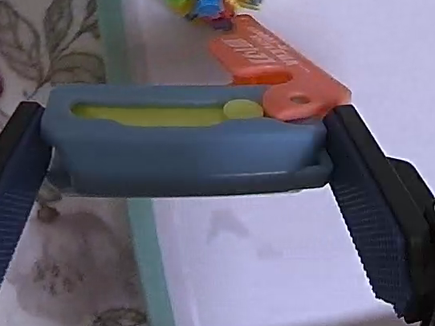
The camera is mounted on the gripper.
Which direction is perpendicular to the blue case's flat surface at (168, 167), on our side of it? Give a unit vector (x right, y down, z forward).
(0.04, 0.61, -0.79)
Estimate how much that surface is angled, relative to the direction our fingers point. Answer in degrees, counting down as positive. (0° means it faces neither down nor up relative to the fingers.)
2
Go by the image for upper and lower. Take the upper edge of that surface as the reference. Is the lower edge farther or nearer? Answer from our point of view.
farther
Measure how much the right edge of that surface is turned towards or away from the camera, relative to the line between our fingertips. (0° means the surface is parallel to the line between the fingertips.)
2° towards
